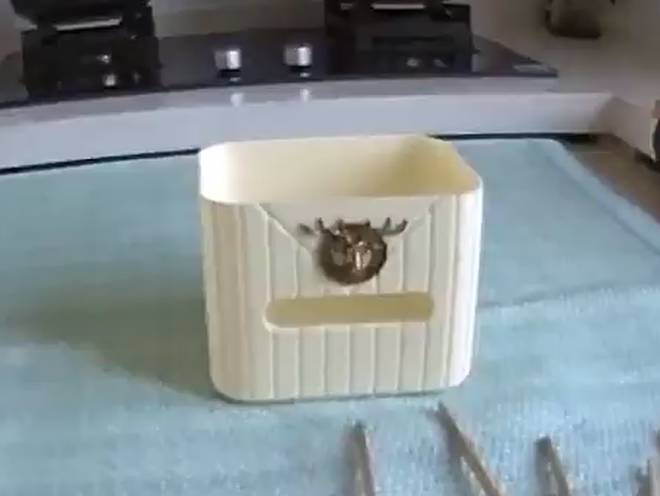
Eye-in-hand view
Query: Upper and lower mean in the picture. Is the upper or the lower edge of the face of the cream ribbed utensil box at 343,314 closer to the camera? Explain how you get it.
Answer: Normal (right, down, forward): [0.12, 0.38, -0.92]
Result: upper
